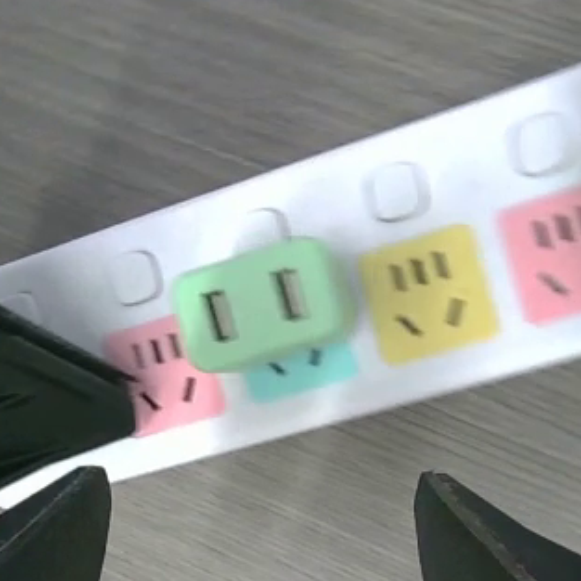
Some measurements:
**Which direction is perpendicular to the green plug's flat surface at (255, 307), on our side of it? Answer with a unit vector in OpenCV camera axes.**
x=-0.16, y=-0.08, z=-0.98

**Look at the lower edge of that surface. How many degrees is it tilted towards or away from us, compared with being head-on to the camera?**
3° towards us

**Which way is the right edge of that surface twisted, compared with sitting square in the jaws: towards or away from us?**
towards us

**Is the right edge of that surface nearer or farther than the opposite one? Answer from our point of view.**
nearer

